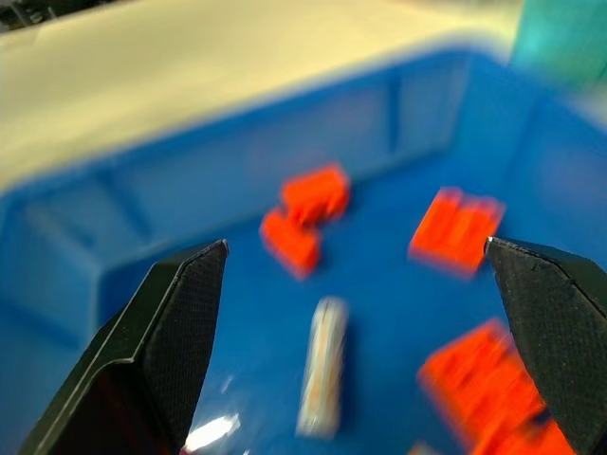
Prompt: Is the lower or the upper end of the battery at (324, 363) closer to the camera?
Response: The lower end.

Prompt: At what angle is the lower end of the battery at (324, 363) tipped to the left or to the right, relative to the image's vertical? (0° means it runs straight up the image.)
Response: 5° to the left.

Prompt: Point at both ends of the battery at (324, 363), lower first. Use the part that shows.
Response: (319, 437) and (330, 296)

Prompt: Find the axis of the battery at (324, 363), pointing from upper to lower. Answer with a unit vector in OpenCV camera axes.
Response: (-0.11, 0.79, -0.60)

